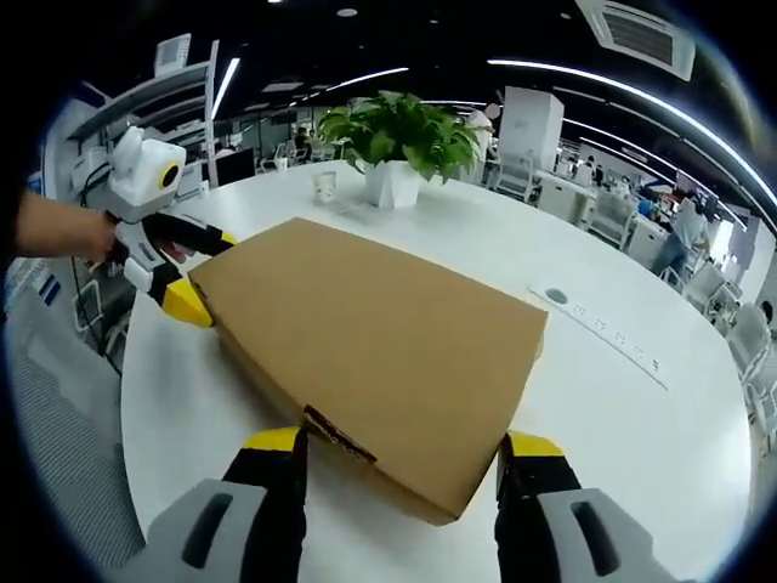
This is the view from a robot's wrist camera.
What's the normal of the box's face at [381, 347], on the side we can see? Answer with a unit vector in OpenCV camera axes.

[0.02, -0.80, -0.60]

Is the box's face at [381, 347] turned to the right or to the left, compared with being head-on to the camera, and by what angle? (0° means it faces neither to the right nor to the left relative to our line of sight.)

0 degrees

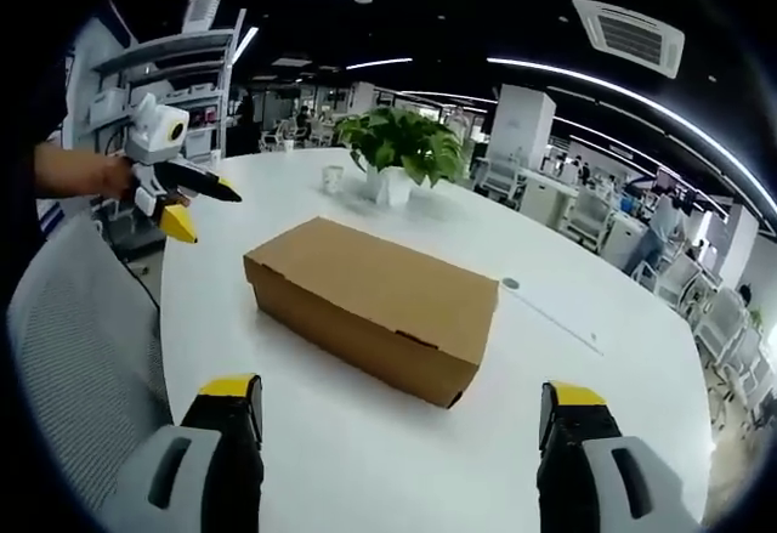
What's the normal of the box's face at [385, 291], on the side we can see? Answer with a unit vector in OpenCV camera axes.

[0.13, -0.83, -0.54]

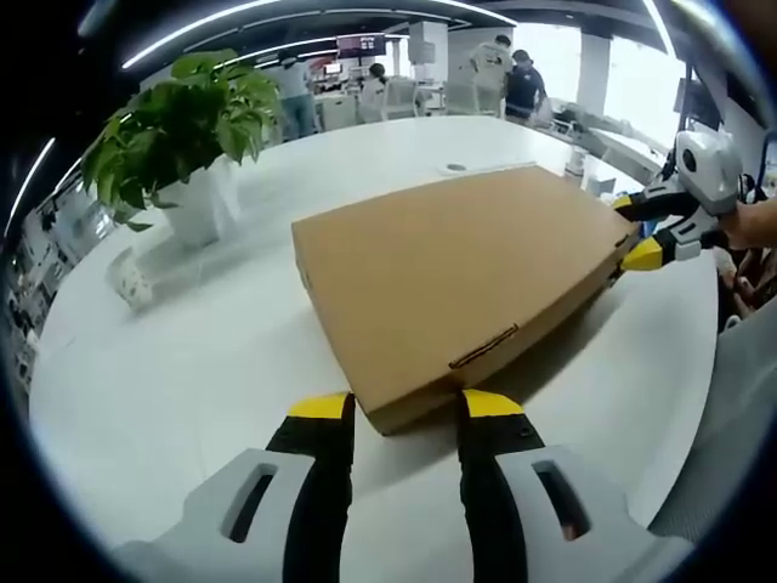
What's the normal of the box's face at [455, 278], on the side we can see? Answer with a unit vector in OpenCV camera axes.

[-0.07, -0.66, -0.75]

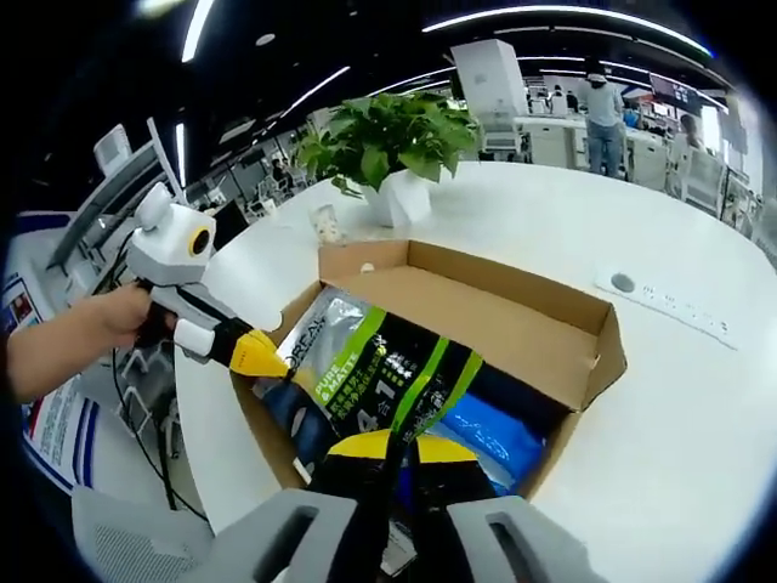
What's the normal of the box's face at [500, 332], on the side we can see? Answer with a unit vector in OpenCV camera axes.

[0.07, -0.95, -0.31]

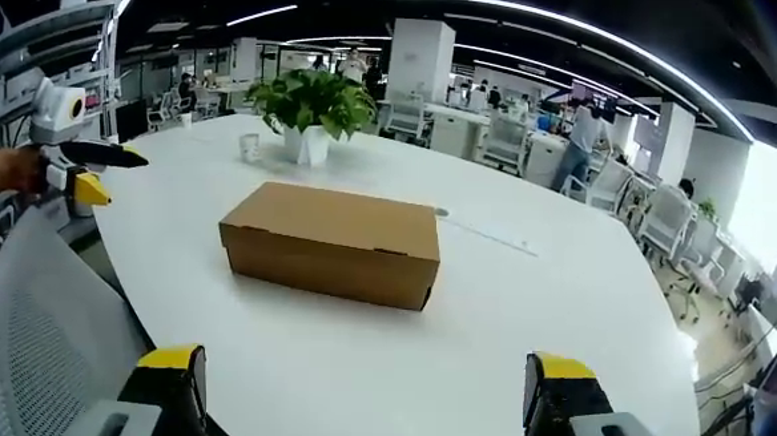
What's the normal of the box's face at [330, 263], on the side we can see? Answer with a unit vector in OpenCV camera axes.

[-0.09, 0.48, -0.87]

